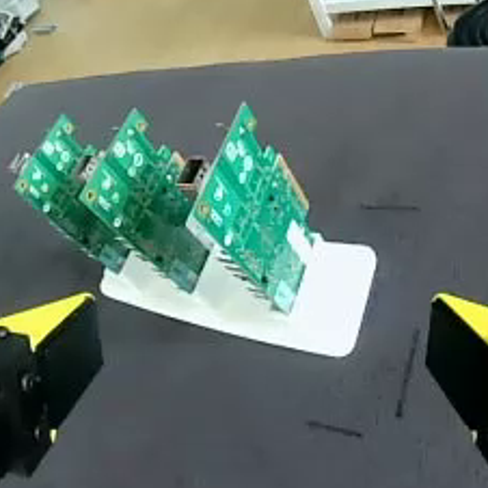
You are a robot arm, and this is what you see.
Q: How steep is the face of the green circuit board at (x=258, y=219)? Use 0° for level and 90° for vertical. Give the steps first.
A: Normal (right, down, forward): [0.84, 0.14, -0.53]
Up: [-0.42, -0.49, -0.77]
Result: 90 deg
